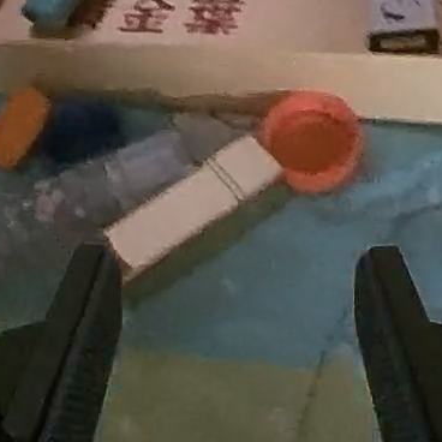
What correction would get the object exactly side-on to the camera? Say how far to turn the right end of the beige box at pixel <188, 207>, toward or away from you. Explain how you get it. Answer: Ends: right <268, 151>; left <109, 263>
Axis, left to right (right, down, forward): x=0.80, y=-0.58, z=0.12
Result: Turn it toward me by 6 degrees
